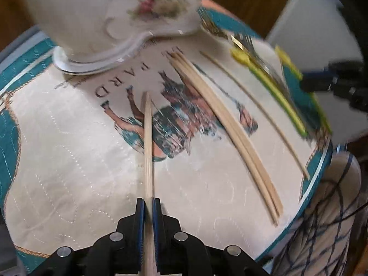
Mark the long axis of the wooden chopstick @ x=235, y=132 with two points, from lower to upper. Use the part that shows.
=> x=279, y=222 and x=172, y=54
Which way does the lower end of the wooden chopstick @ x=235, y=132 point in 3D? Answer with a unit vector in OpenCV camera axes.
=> (0.53, 0.83, -0.18)
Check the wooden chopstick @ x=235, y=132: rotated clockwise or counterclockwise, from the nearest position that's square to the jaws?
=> counterclockwise
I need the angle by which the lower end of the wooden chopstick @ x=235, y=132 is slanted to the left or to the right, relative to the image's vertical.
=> 33 deg to the right
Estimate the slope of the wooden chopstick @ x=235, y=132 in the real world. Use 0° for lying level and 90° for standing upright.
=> 0 deg
